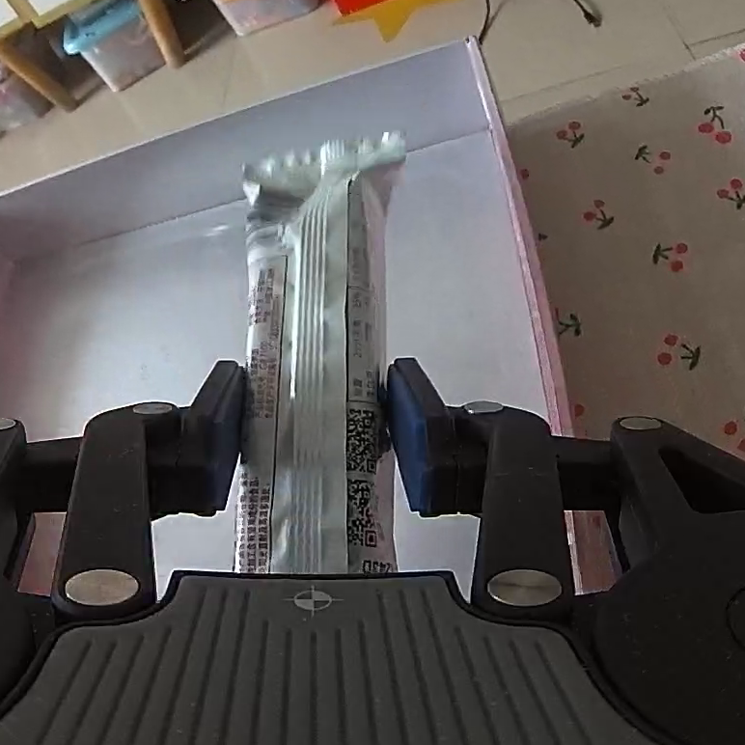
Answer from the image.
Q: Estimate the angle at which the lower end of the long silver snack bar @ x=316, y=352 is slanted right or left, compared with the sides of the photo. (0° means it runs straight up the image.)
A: 1° left
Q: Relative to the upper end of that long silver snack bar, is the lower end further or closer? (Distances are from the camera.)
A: closer
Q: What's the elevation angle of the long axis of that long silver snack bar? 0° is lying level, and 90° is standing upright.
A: 12°
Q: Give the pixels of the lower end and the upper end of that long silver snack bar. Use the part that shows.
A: x=313, y=576 and x=320, y=128
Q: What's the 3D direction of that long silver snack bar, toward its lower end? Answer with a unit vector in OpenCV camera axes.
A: [0.02, 0.96, -0.28]
